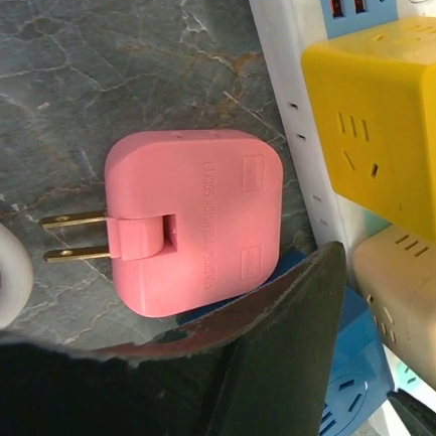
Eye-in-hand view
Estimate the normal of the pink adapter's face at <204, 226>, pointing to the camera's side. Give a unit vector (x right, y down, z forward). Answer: (0.35, 0.35, -0.87)
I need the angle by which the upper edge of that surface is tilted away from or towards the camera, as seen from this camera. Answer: 22° towards the camera
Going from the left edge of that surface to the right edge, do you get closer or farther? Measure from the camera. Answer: farther
